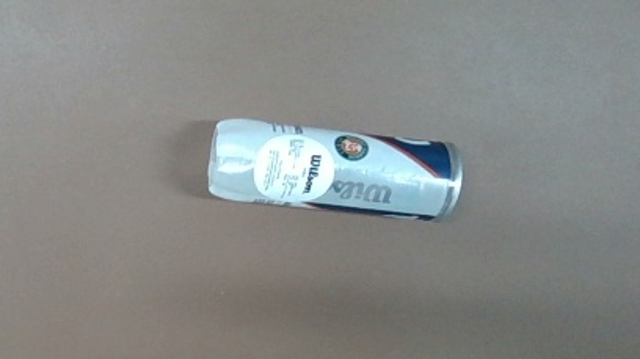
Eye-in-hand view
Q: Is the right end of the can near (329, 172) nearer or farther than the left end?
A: farther
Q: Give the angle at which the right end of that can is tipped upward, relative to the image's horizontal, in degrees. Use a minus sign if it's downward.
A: -7
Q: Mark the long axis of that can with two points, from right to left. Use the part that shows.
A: (461, 187) and (210, 158)
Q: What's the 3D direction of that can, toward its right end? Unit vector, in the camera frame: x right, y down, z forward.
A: x=0.96, y=0.13, z=0.24
